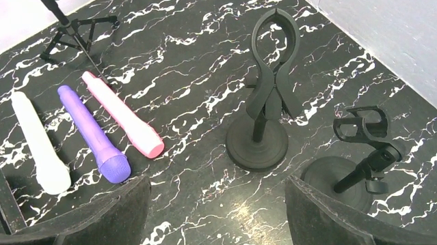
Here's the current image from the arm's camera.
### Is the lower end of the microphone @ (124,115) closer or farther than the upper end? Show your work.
Ends: lower (159,154); upper (84,72)
Axis, upper to lower (right, down, forward): (0.67, 0.61, -0.41)
Result: closer

